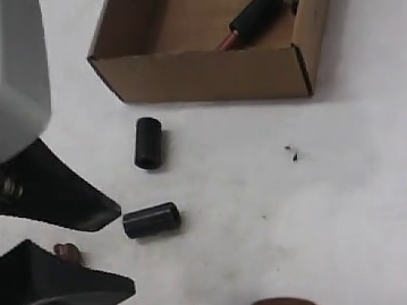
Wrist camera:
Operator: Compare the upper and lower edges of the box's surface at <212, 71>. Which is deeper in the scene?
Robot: Lower
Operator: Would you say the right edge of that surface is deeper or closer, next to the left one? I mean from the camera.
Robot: Closer
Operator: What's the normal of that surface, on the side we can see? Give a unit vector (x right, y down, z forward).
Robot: (-0.17, 0.86, -0.48)
